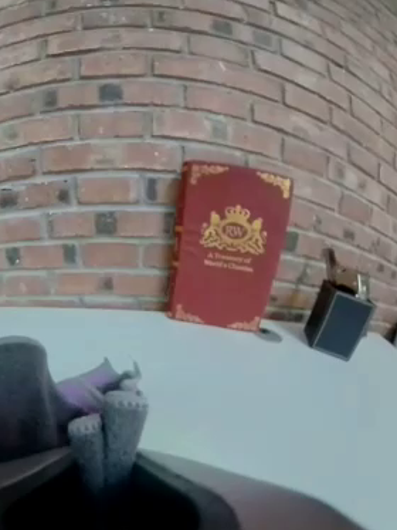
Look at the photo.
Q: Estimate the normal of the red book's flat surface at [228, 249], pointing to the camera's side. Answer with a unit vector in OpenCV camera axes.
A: [0.06, 0.20, -0.98]
